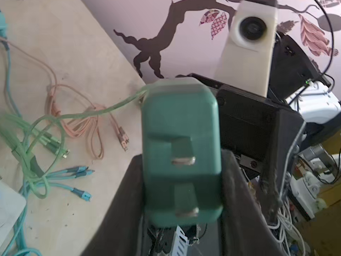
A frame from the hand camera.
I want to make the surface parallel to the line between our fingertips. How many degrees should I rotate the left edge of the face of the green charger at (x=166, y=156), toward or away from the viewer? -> turn it away from the viewer by 2 degrees
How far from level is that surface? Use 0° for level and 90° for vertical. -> 70 degrees
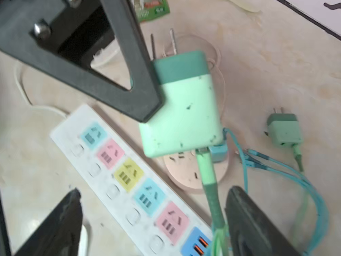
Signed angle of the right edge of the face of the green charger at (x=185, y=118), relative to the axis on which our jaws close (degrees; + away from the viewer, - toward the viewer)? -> -5
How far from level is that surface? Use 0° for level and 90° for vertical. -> 33 degrees
